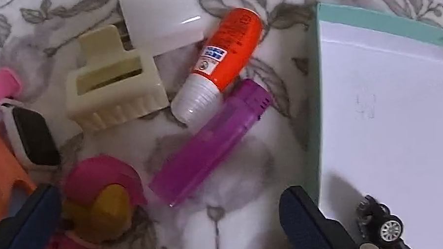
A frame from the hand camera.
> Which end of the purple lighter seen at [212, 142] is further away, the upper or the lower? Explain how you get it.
Ends: upper [262, 84]; lower [160, 199]
Axis, lower to upper (right, down, forward): [0.64, -0.73, 0.24]
Result: upper
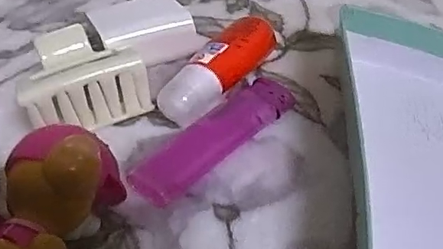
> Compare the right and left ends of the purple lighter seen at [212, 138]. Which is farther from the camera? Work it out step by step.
Ends: left [141, 196]; right [285, 85]
Axis, right to left (right, down, forward): [-0.64, 0.53, -0.55]
Result: right
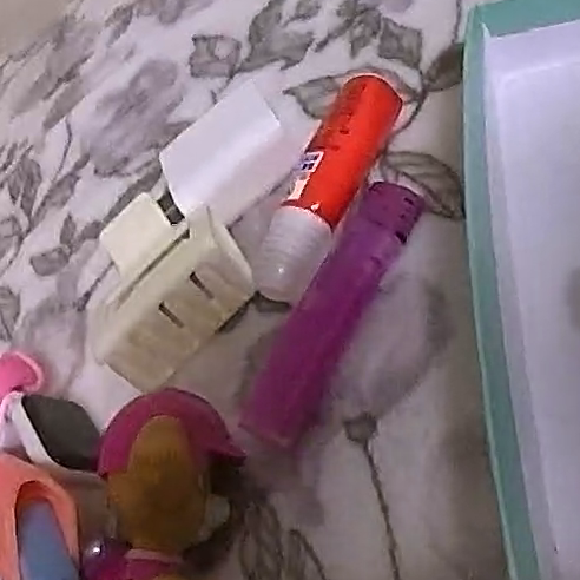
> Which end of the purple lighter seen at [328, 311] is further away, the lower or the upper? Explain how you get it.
Ends: upper [404, 187]; lower [262, 441]
Axis, lower to upper (right, down, forward): [0.50, -0.84, 0.20]
Result: upper
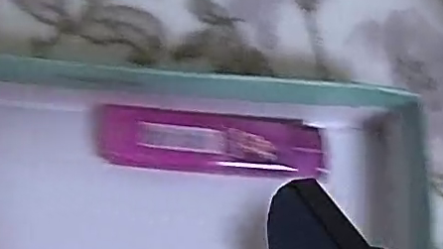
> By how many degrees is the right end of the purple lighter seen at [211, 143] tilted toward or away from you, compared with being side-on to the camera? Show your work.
Ends: right [327, 151]; left [95, 132]
Axis, left to right (right, down, forward): [0.96, 0.09, 0.28]
Result: away by 16°
